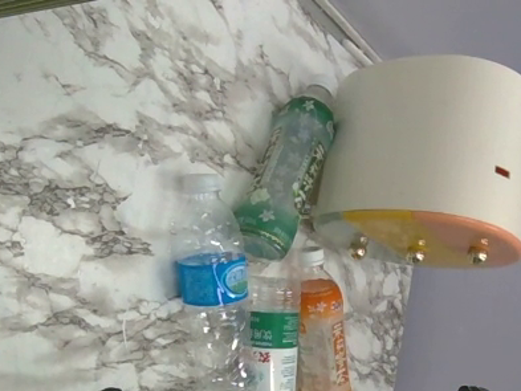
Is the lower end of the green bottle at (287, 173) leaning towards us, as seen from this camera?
Yep

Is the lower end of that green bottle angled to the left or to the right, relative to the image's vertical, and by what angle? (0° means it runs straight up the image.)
To the left by 19 deg

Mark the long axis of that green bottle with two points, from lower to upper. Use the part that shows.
(258, 257) and (319, 84)

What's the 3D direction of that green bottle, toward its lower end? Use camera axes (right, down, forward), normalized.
(-0.31, 0.84, -0.45)

